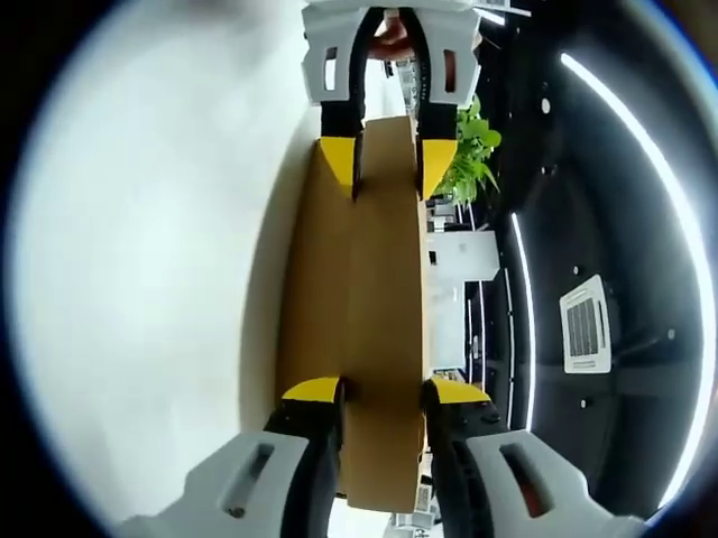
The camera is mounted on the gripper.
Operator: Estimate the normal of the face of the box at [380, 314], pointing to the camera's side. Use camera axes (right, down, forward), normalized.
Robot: x=-0.28, y=-0.40, z=-0.87
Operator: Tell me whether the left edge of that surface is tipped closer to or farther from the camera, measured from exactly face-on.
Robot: farther
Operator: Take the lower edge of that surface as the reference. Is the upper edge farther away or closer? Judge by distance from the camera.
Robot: farther away
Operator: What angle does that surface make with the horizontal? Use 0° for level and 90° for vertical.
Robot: 88°
